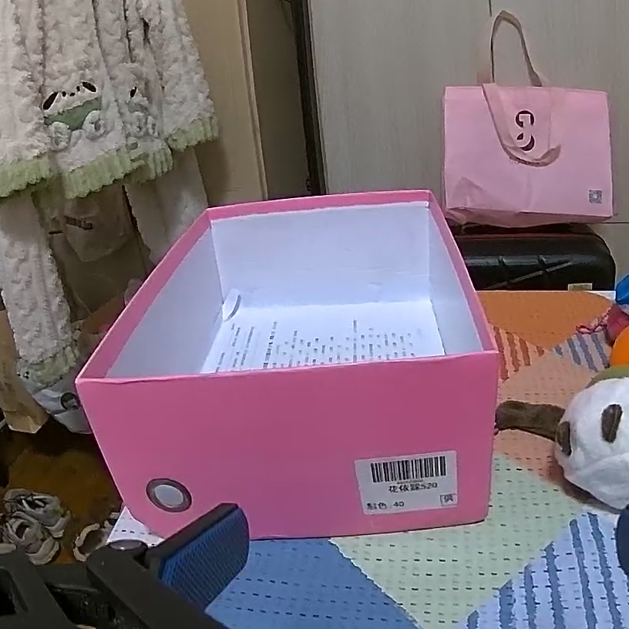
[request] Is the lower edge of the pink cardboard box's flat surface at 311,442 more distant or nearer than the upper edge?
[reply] More distant
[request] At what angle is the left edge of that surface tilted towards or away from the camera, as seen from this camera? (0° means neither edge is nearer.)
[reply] 6 degrees away from the camera
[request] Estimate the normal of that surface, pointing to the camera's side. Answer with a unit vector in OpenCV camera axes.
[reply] (-0.09, 0.44, -0.89)
